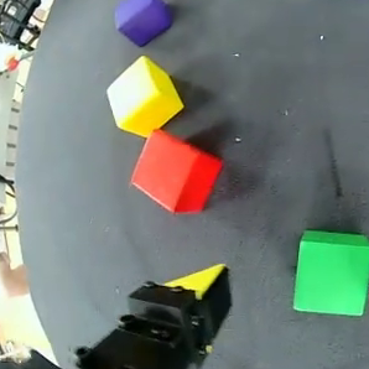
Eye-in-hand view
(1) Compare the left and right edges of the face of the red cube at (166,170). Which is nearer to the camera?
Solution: Right.
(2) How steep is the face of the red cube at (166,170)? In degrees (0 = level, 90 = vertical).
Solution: 1 degree.
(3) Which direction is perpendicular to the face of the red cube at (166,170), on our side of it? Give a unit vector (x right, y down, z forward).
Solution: [-0.49, -0.04, -0.87]
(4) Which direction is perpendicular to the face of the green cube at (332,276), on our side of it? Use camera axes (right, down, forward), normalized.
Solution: [-0.49, -0.04, -0.87]
